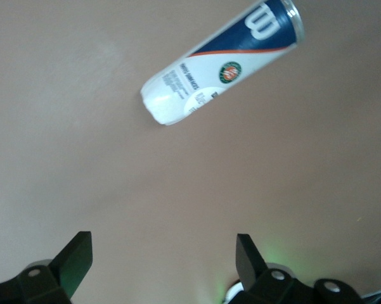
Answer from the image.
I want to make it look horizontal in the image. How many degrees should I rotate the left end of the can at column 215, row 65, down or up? turn it 35° up
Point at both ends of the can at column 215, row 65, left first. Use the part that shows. column 149, row 112 and column 296, row 8
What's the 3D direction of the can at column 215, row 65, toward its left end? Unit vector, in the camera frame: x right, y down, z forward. (-0.83, 0.50, 0.24)
